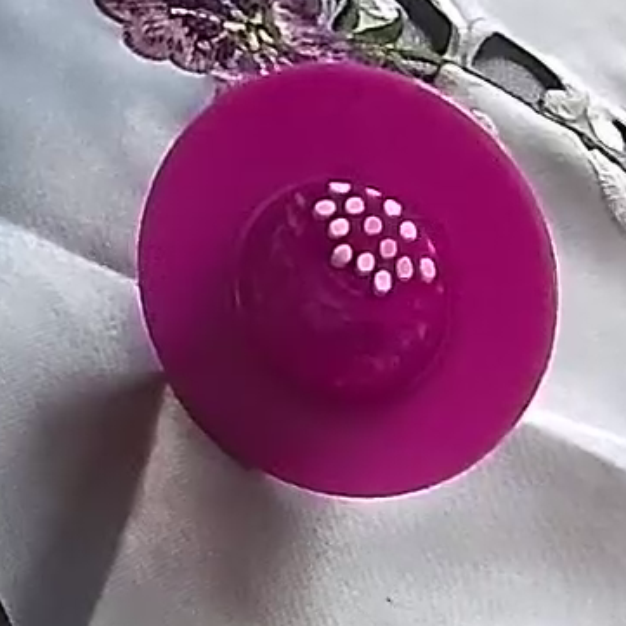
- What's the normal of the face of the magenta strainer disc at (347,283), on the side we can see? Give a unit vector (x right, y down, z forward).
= x=-0.20, y=0.28, z=-0.94
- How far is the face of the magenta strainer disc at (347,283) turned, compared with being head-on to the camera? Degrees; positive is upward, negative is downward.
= -15
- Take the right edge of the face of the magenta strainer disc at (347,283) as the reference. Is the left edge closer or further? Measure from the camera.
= further
